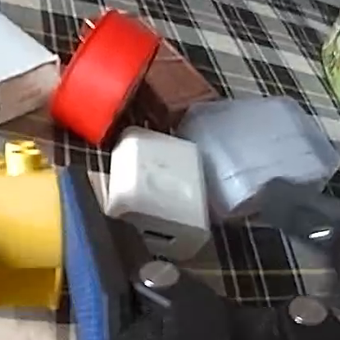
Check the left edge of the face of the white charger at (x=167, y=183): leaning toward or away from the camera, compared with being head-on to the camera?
Toward.

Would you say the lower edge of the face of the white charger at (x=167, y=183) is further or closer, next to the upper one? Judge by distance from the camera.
Closer.

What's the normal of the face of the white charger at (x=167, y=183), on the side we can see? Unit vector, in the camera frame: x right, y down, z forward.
x=0.41, y=-0.64, z=-0.65

